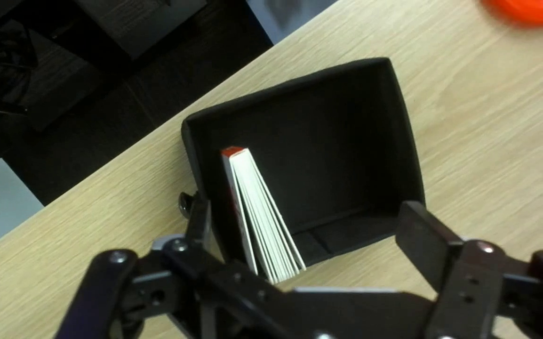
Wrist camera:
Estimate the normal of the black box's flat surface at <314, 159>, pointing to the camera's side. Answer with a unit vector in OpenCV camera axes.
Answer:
[0.17, 0.11, -0.98]
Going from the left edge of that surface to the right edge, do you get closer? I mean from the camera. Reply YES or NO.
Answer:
NO
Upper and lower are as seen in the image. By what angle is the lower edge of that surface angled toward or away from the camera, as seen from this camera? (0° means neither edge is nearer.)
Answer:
5° away
